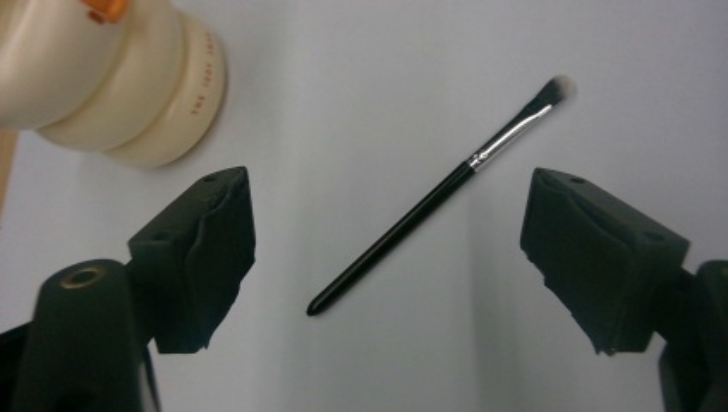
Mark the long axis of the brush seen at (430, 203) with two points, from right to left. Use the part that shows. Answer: (567, 78) and (307, 314)
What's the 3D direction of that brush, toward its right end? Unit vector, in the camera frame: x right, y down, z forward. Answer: [0.72, -0.68, -0.15]
